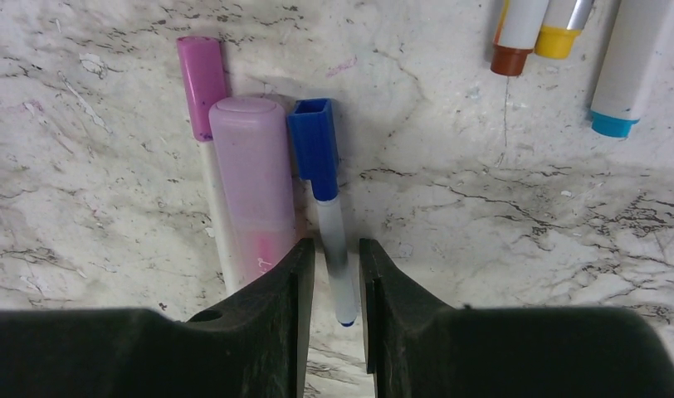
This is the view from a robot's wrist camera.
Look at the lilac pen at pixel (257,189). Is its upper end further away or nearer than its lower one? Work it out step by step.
Ends: upper (243,96); lower (271,278)
Axis, lower to upper (right, down, forward): [0.00, -0.82, -0.58]
Result: Nearer
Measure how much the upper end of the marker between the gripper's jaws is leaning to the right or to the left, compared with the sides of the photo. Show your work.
Ends: upper (307,99); lower (349,326)
Result: 10 degrees to the left
